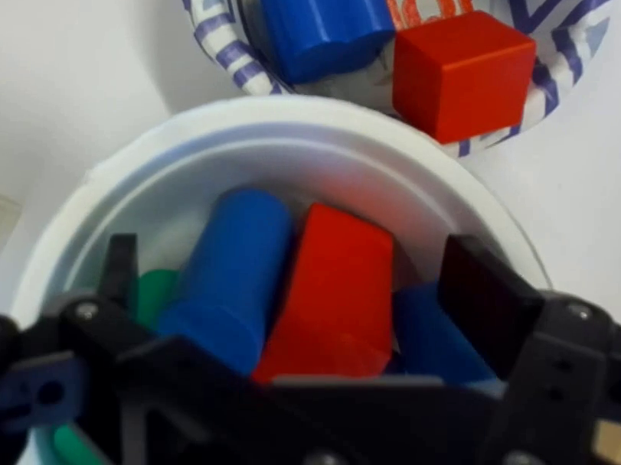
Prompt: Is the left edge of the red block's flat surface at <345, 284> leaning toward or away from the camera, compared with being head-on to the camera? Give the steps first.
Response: Normal (right, down, forward): x=0.38, y=-0.61, z=-0.70
Result: toward the camera

